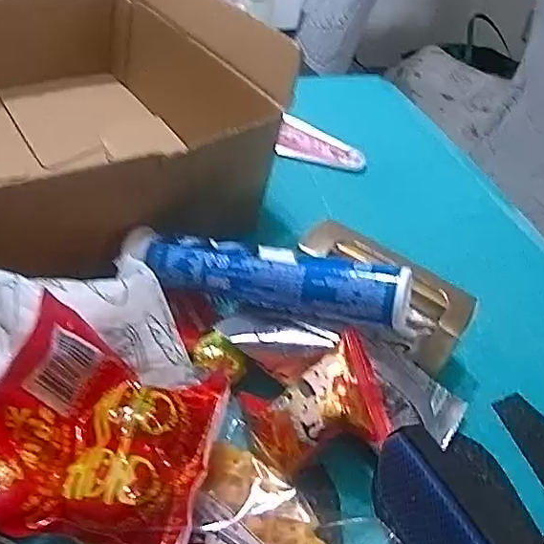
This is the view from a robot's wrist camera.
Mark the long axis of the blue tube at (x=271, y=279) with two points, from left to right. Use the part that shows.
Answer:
(x=123, y=253) and (x=418, y=305)
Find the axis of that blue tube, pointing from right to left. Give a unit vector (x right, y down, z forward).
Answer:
[-0.93, -0.16, 0.33]
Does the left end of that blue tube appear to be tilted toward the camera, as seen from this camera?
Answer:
No.
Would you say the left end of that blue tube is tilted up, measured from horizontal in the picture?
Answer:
Yes.
